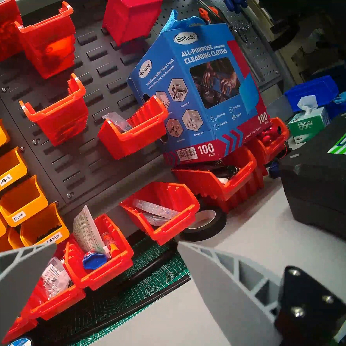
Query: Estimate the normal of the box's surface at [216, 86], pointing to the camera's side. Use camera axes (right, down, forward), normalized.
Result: [0.55, -0.01, -0.84]
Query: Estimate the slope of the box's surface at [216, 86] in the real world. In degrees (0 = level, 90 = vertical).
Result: 87°
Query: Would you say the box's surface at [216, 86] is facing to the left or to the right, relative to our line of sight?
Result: Right
